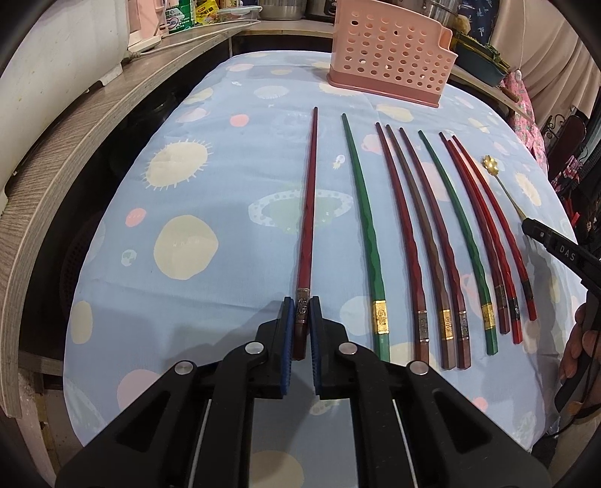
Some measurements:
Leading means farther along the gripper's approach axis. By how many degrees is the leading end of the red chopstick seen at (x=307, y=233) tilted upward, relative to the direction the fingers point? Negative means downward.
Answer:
46
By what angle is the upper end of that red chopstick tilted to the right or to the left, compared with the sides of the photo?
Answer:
right by 4°
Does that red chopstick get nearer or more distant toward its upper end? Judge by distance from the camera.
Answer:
more distant
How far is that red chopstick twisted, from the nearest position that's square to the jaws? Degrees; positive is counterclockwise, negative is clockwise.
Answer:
-6
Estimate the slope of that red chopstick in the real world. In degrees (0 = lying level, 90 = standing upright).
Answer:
1°
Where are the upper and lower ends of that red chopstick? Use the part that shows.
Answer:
(x=315, y=107) and (x=298, y=360)
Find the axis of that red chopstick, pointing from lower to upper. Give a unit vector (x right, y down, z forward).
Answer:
x=0.07, y=-0.87, z=0.48
